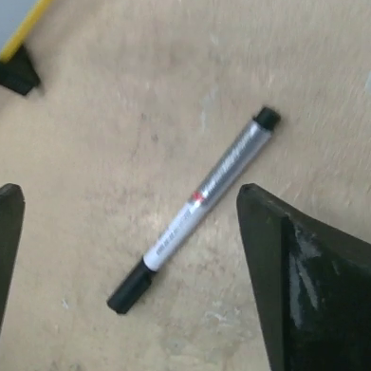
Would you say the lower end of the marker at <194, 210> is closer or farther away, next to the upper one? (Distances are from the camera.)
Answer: farther away
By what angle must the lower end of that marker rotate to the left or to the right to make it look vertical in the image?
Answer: turn it 39° to the right
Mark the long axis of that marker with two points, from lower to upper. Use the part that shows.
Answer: <113, 310> and <275, 111>
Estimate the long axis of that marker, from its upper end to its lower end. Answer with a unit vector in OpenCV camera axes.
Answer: x=-0.55, y=0.72, z=0.43
